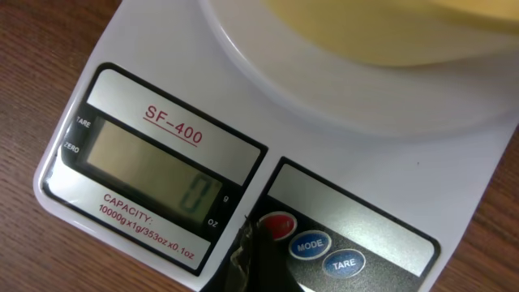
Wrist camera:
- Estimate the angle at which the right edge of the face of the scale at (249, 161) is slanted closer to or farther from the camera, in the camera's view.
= 3° closer
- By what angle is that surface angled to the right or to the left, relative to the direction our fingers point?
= 1° left
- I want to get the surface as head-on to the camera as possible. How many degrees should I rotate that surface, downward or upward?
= turn it 7° up
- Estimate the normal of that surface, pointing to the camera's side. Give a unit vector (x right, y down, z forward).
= [-0.02, 0.06, -1.00]
